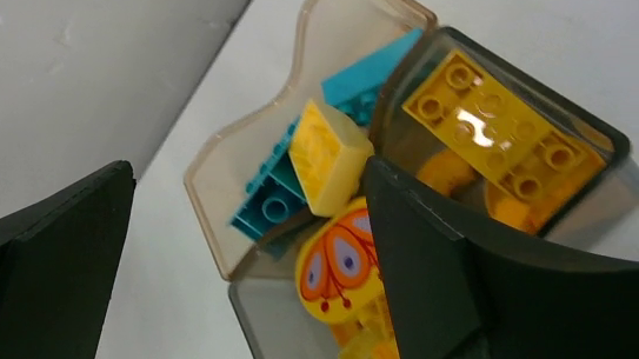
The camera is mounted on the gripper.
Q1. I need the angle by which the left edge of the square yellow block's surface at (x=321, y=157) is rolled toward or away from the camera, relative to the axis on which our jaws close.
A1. 66° away from the camera

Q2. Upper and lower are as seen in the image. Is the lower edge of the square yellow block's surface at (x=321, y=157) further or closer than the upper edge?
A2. Closer

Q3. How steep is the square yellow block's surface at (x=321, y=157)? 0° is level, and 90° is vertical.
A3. 25°

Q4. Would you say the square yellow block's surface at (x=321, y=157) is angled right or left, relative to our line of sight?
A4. Left

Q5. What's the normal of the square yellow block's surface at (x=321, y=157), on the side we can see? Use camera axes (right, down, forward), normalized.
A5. x=-0.88, y=-0.27, z=-0.38

